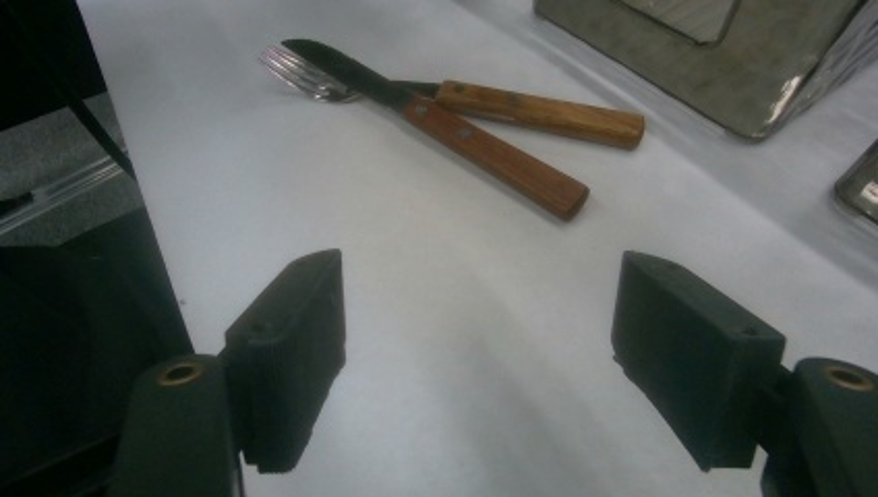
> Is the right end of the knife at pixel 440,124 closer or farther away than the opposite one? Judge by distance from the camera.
Closer
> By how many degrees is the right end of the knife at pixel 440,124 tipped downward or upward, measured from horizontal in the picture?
30° down
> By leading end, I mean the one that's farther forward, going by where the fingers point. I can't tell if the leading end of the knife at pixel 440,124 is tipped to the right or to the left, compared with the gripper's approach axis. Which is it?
Left
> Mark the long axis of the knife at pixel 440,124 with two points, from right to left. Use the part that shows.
581,206 and 286,34
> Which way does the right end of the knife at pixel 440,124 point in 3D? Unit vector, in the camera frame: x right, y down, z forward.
x=0.71, y=0.54, z=-0.45
